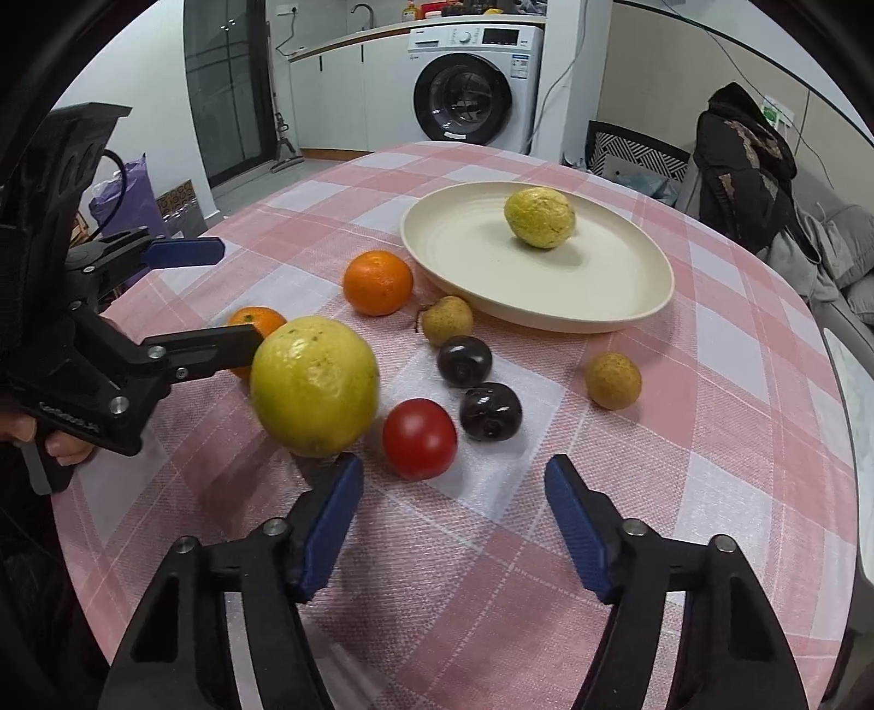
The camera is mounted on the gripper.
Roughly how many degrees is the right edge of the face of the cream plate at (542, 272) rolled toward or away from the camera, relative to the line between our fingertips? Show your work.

Normal (right, down, forward): x=-0.02, y=-0.64, z=-0.77
Line between the fingertips: x=1.00, y=0.00, z=-0.04
Result: Away from the camera by 1 deg.

